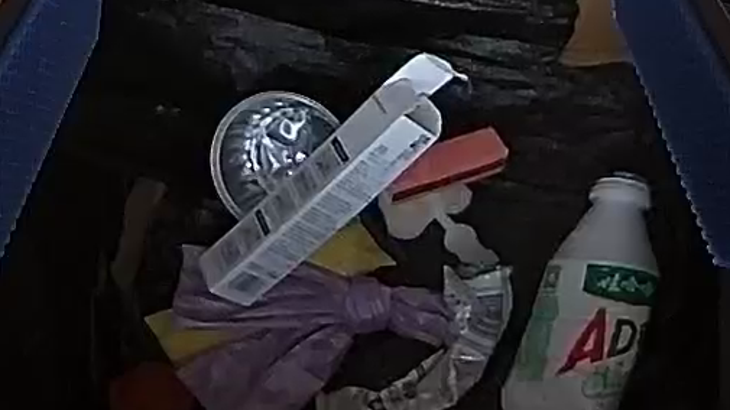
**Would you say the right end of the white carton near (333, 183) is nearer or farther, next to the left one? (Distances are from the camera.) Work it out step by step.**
Ends: right (449, 67); left (211, 292)
Axis, left to right (right, down, forward): x=0.68, y=-0.68, z=-0.28
Result: Nearer

